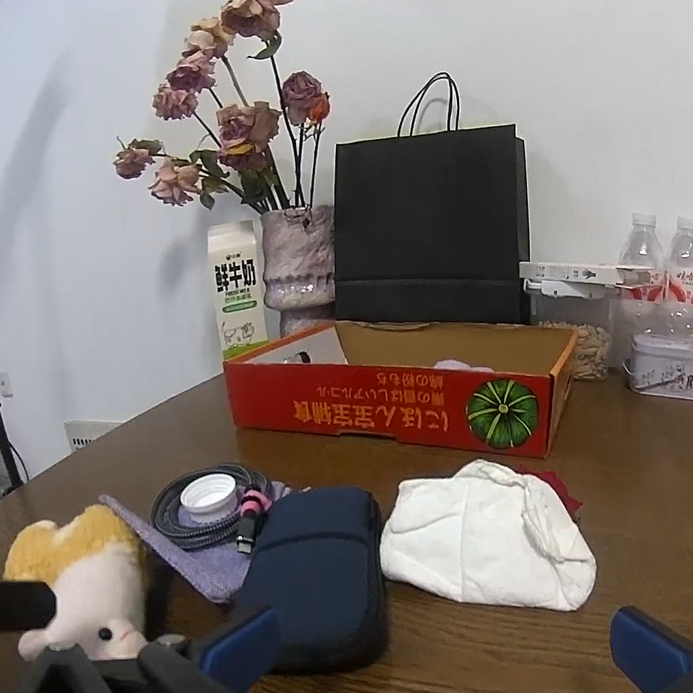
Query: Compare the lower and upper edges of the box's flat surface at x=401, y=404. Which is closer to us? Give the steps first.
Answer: Normal (right, down, forward): (-0.48, 0.26, -0.84)
Result: the upper edge
